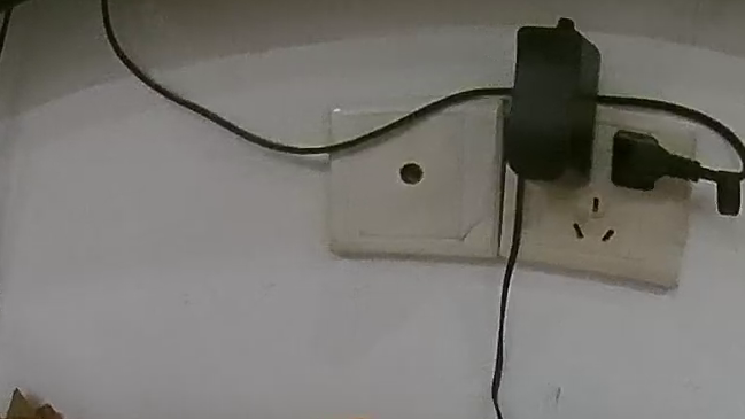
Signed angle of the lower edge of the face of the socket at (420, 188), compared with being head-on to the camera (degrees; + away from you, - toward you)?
0
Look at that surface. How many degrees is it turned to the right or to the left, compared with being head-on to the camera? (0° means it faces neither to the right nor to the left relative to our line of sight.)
left by 17°
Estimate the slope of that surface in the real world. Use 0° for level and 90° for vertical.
89°
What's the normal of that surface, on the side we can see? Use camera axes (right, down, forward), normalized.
[-0.36, 0.03, -0.93]
